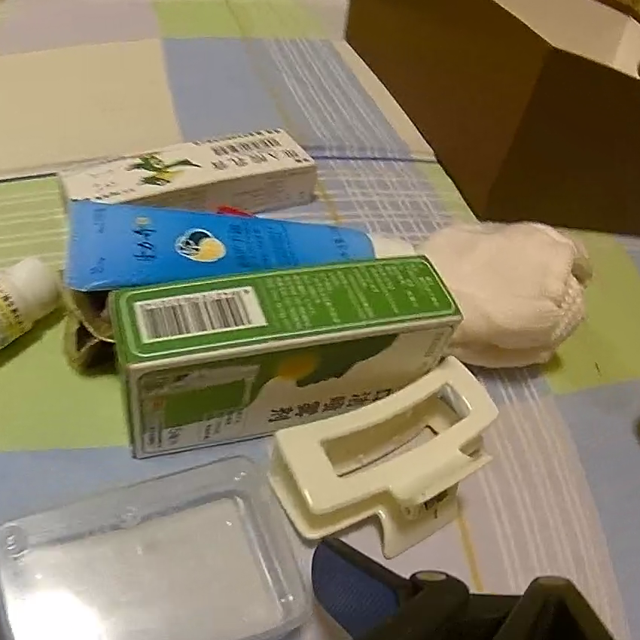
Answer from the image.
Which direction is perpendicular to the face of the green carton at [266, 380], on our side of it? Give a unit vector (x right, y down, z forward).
[0.37, 0.71, -0.60]

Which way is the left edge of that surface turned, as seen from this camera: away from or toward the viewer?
Toward the viewer

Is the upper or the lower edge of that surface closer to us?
The upper edge

